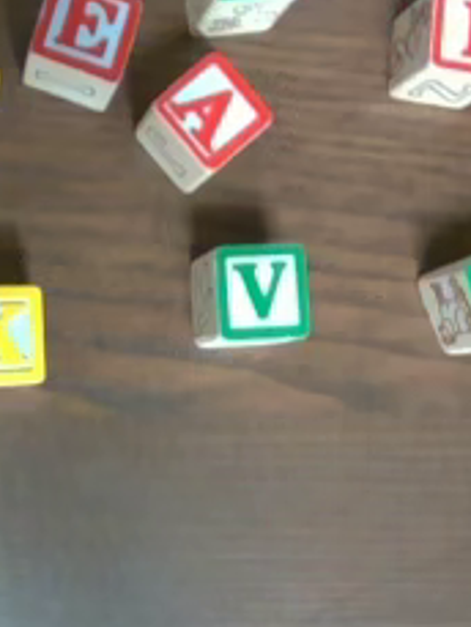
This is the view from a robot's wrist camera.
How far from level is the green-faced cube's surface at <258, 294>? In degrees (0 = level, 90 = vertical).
1°
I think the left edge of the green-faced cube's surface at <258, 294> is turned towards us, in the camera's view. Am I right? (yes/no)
yes
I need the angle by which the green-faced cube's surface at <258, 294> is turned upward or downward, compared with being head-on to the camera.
7° up
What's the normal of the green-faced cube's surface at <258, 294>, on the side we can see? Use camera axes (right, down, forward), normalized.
(0.30, -0.10, -0.95)
